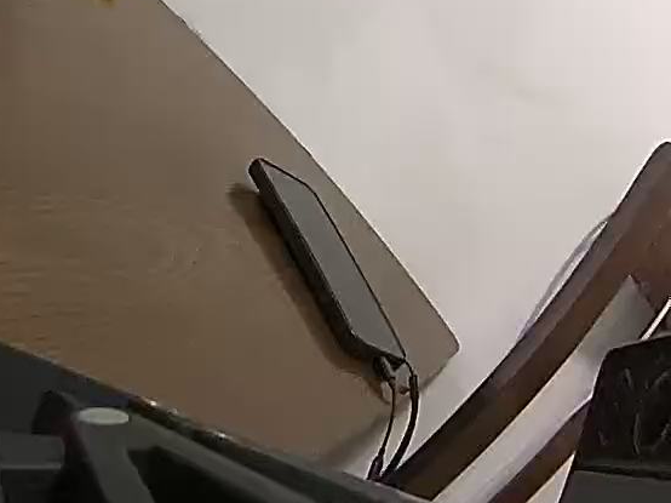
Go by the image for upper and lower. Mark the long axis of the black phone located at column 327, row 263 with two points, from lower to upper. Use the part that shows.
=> column 387, row 373 and column 261, row 155
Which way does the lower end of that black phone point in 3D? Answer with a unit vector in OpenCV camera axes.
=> [0.49, 0.73, -0.47]
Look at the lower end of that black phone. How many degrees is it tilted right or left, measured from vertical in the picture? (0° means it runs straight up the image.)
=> 30 deg right
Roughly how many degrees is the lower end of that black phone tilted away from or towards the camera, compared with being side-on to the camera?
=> 28 deg towards
